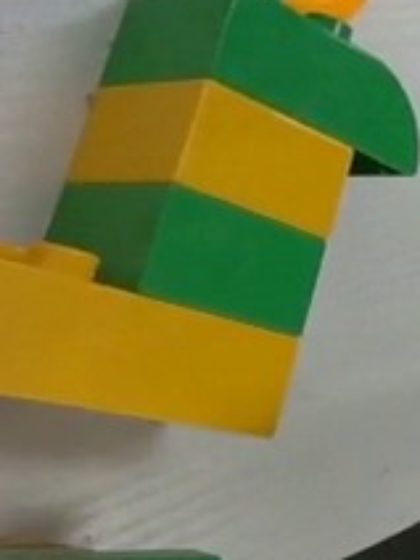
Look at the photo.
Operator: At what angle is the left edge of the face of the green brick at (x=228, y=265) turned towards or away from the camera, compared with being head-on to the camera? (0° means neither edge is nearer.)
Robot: 34° towards.
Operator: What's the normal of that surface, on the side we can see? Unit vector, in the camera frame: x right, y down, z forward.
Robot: x=0.55, y=0.04, z=-0.84
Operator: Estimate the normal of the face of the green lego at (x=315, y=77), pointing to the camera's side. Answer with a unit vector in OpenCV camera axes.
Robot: x=0.55, y=0.04, z=-0.84
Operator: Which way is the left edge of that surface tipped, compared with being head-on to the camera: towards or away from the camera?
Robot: Towards.
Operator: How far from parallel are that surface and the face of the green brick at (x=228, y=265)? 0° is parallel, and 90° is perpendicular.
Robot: 0°.
